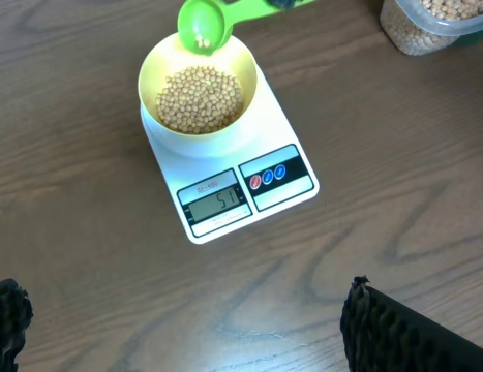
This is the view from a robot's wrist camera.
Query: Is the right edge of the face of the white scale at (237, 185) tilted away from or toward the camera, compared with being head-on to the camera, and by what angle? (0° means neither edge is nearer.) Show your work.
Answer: Normal (right, down, forward): [0.11, -0.16, -0.98]
Result: Away by 6°
